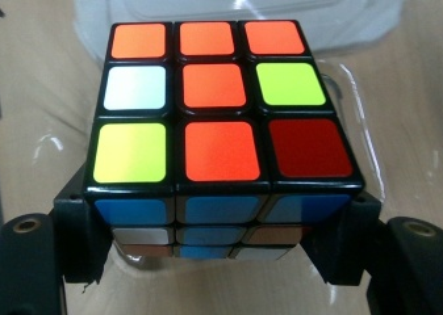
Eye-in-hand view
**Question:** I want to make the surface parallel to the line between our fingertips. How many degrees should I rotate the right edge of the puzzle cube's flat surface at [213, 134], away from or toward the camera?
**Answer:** turn it 2 degrees away from the camera

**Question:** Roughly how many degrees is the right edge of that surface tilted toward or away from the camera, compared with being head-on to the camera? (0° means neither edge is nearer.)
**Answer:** 6 degrees away

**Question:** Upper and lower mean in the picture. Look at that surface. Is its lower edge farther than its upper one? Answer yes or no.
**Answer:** no

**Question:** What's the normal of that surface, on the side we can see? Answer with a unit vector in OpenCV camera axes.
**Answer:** x=0.12, y=-0.48, z=-0.87

